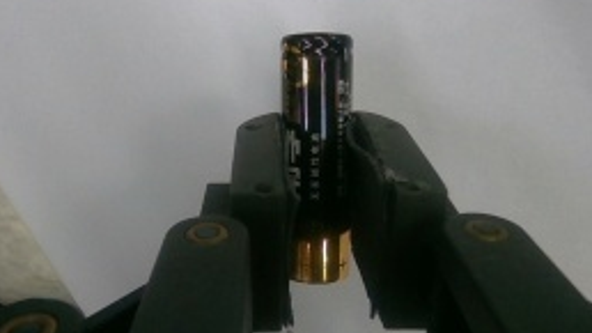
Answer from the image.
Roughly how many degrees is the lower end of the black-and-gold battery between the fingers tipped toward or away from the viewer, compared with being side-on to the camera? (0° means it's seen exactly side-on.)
away from the viewer by 8 degrees
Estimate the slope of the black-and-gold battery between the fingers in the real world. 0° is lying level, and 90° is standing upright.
2 degrees
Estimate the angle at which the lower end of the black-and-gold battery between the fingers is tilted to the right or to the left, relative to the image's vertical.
to the right by 3 degrees
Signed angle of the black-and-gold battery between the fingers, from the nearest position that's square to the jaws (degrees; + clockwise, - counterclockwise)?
-4
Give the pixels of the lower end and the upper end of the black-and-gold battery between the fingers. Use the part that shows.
column 324, row 281 and column 312, row 34
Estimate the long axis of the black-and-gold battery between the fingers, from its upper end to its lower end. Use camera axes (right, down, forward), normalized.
x=0.05, y=0.99, z=0.14
